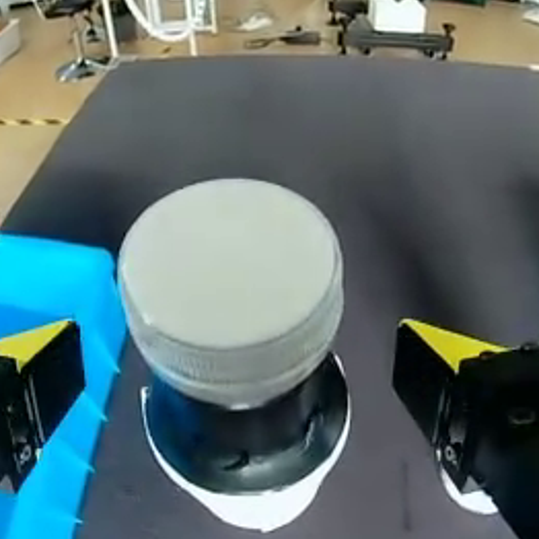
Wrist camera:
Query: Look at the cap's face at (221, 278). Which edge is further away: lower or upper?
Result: Upper
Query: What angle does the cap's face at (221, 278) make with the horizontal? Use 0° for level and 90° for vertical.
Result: 8 degrees
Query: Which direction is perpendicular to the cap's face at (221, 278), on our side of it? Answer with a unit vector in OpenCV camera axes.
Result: [-0.04, -0.52, -0.85]
